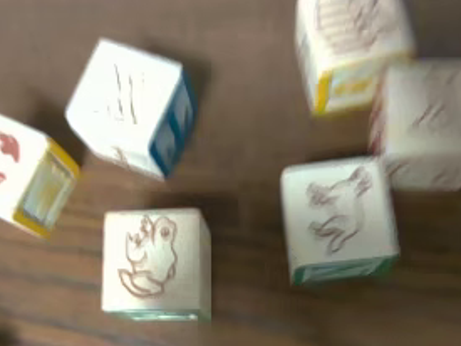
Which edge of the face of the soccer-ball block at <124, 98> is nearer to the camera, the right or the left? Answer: The right edge.
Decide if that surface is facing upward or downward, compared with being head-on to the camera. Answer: Up.
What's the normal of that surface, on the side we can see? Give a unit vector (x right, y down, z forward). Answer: [-0.11, -0.35, -0.93]
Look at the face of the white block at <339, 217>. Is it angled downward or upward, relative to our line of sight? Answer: Up.
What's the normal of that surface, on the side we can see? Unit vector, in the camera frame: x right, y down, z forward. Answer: [-0.11, -0.31, -0.94]
